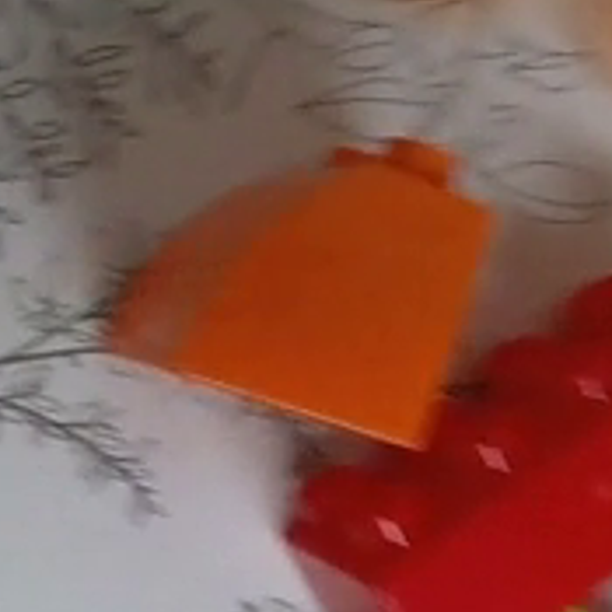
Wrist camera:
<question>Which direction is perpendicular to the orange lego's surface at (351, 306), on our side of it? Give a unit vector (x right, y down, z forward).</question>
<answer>(0.37, 0.03, -0.93)</answer>
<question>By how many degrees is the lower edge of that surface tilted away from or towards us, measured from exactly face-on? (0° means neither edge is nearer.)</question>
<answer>2 degrees away from us.</answer>
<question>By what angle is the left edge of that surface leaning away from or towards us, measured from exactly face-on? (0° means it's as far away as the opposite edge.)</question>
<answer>24 degrees towards us.</answer>
